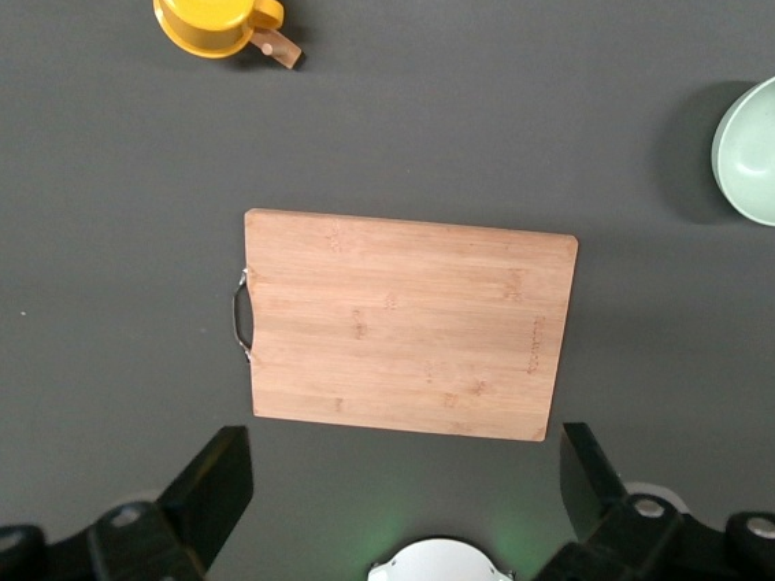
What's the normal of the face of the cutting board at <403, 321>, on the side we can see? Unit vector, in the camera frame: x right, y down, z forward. (-0.13, 0.38, -0.92)
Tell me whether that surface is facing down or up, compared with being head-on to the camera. down
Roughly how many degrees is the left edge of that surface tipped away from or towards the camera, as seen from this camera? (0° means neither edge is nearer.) away by 7 degrees
